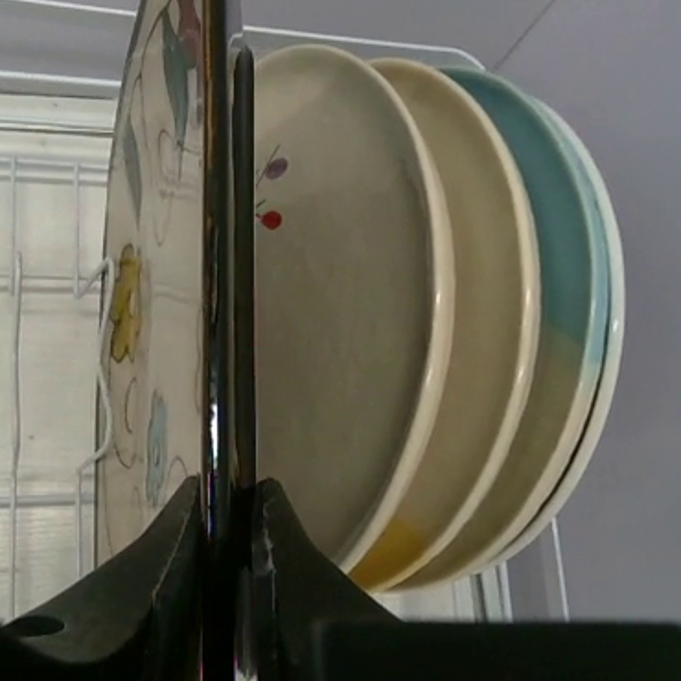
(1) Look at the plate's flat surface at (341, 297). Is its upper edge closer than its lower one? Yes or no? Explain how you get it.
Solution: Normal (right, down, forward): x=-0.76, y=-0.09, z=-0.65
Result: no
